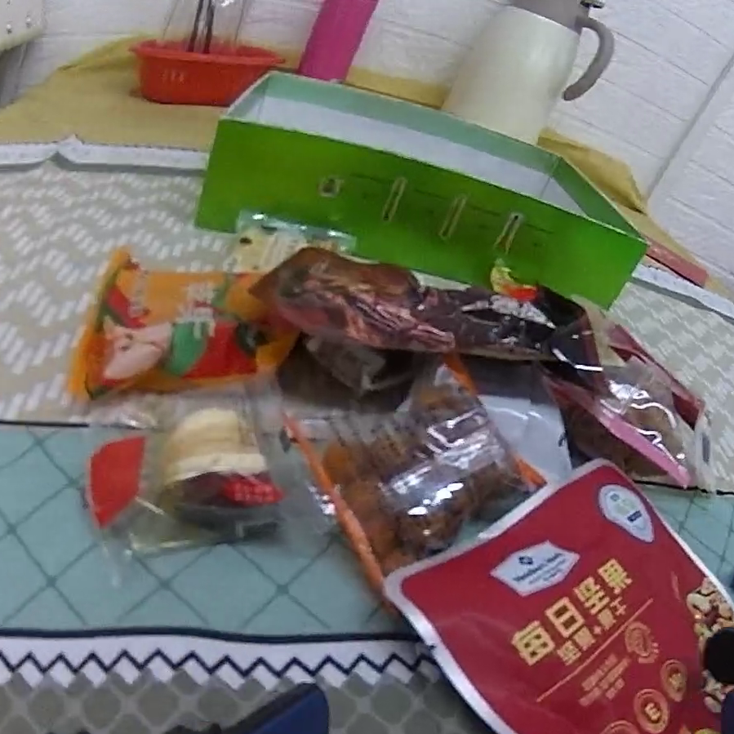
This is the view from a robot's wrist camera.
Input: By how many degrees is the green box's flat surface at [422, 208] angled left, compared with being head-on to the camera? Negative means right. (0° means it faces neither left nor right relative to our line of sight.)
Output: -7
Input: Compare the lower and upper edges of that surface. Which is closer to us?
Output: upper
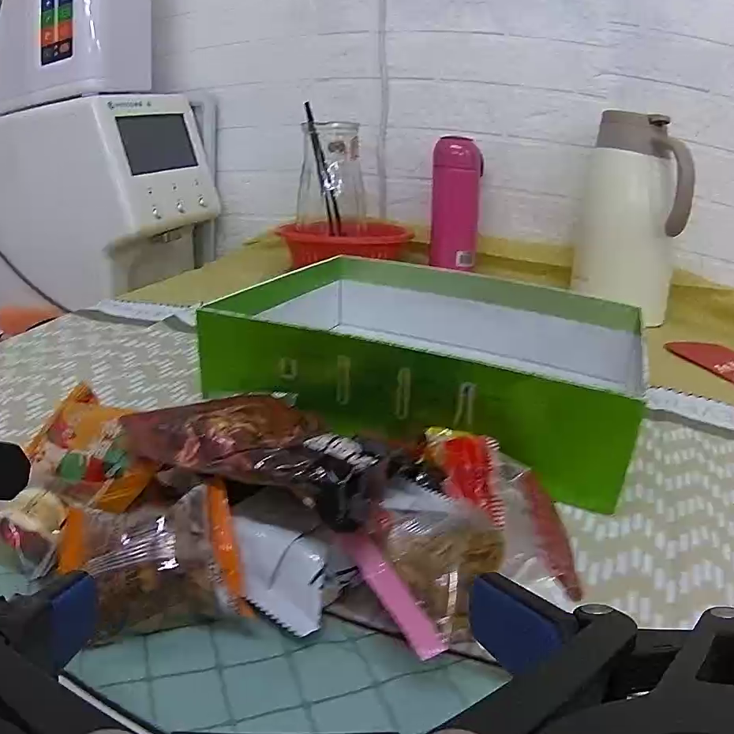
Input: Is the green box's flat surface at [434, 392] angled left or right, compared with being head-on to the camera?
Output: left
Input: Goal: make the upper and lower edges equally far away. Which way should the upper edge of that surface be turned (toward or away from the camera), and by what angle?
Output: turn it away from the camera by 23 degrees
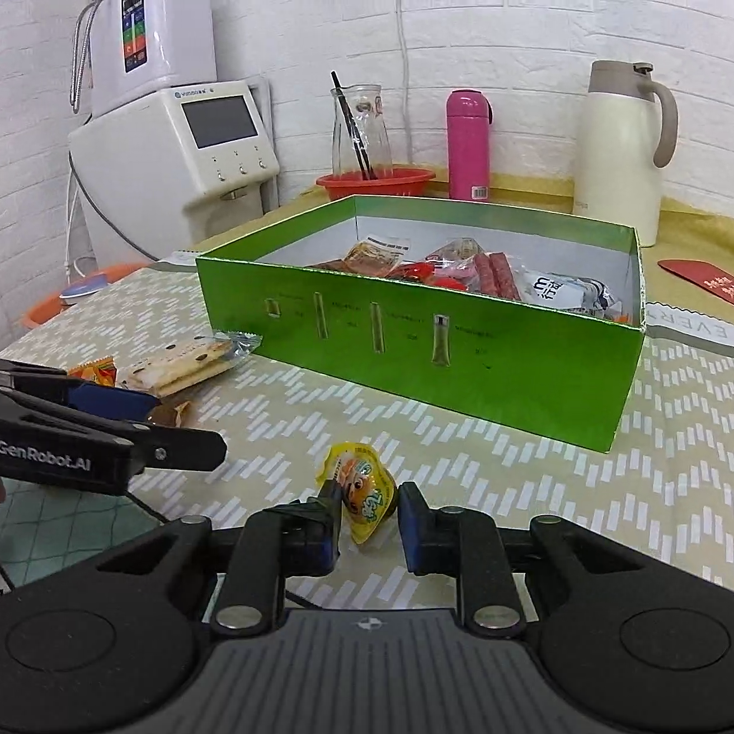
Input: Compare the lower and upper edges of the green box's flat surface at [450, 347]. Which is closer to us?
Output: upper
